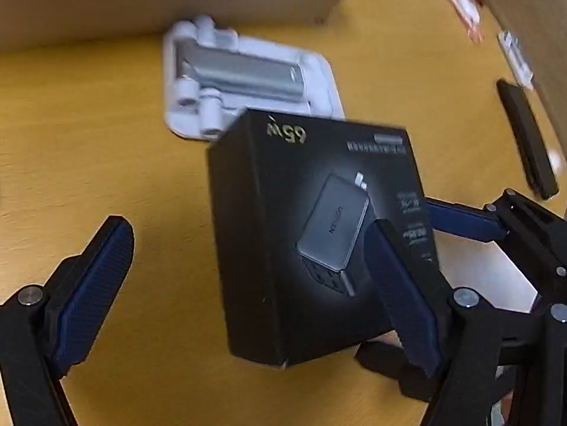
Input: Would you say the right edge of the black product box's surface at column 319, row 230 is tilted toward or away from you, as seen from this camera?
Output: Away
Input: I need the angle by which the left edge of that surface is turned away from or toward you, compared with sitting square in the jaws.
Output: 25 deg toward
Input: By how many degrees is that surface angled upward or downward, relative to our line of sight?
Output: 14 deg up
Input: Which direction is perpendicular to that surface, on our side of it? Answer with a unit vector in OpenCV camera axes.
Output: x=0.52, y=-0.22, z=-0.83
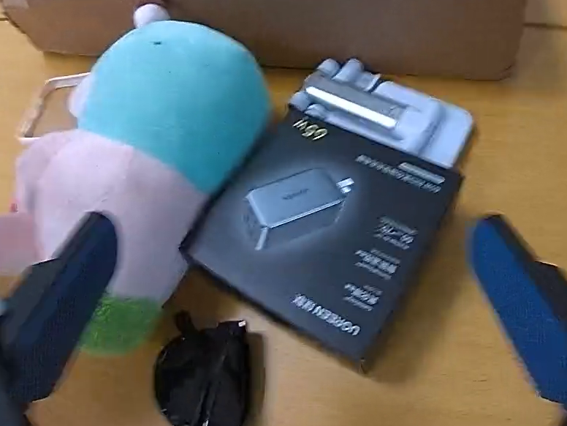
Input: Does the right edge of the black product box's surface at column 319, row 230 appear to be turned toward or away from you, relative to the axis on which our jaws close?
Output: Toward
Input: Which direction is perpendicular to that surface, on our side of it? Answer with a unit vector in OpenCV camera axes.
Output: x=-0.19, y=-0.46, z=-0.86
